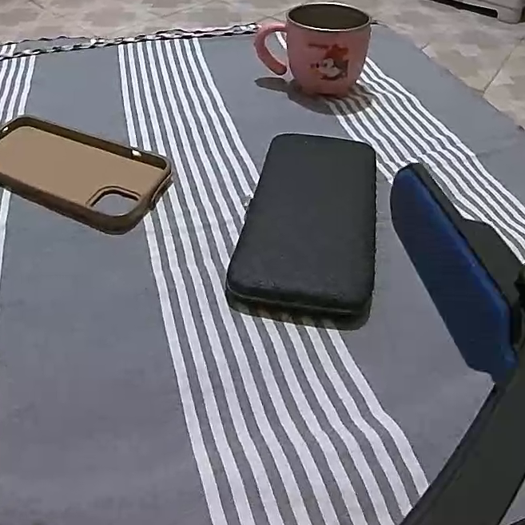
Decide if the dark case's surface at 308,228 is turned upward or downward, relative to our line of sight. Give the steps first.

Normal (right, down, forward): x=0.06, y=-0.66, z=-0.75
Result: up

